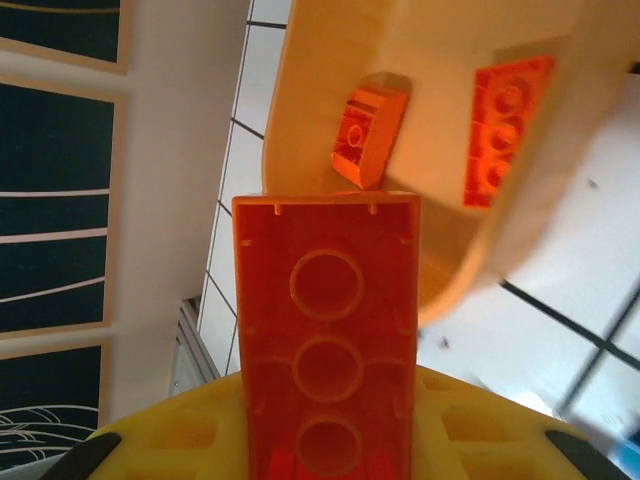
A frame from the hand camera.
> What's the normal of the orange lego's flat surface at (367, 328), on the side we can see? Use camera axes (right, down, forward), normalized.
[-0.11, 0.15, -0.98]
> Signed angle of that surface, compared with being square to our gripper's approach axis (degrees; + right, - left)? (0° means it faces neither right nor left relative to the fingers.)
-6
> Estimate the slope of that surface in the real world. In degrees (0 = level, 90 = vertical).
48 degrees
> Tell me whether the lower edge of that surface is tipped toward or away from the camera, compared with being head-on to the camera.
away
